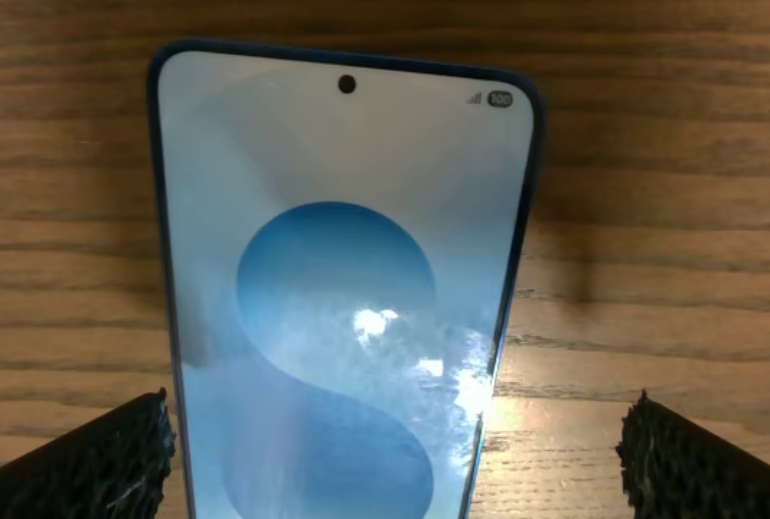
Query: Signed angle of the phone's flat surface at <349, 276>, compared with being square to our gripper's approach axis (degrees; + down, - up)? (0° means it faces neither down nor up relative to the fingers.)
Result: -5
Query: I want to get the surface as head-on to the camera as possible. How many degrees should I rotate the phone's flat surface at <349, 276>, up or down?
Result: Turn it up by 23°
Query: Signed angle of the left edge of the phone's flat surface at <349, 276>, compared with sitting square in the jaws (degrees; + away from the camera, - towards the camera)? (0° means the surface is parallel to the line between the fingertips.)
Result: 0
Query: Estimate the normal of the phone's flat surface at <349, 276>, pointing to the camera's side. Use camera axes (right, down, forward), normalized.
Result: x=-0.05, y=0.36, z=-0.93
